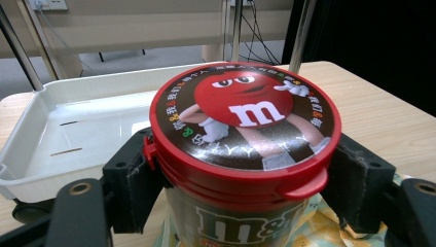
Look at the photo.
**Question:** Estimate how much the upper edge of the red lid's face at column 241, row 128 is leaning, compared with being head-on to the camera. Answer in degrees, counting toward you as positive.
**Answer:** -49

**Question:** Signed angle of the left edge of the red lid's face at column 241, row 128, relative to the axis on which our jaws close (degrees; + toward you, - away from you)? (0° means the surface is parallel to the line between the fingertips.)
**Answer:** 1

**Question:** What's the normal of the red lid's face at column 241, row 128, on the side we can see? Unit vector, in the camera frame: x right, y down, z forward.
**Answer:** (0.01, -0.76, -0.65)

